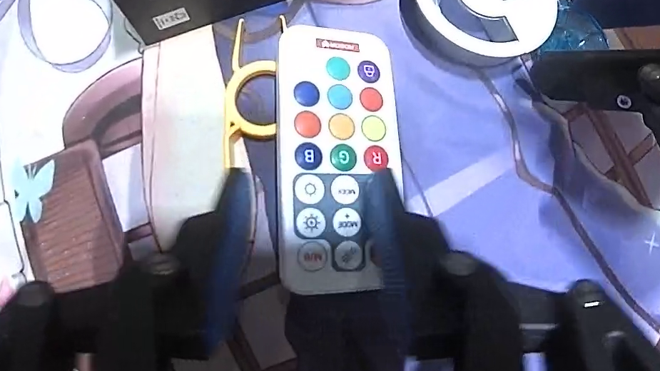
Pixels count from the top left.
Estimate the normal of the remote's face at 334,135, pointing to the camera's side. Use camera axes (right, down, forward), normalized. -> [0.24, -0.16, -0.96]
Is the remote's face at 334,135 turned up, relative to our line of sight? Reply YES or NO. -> YES
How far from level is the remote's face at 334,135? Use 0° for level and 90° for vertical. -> 13 degrees
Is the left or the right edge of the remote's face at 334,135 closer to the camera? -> The left edge
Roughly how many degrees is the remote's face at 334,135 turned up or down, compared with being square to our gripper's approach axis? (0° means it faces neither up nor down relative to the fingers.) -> Up by 40 degrees
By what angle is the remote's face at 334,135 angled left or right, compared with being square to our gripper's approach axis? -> Right by 14 degrees
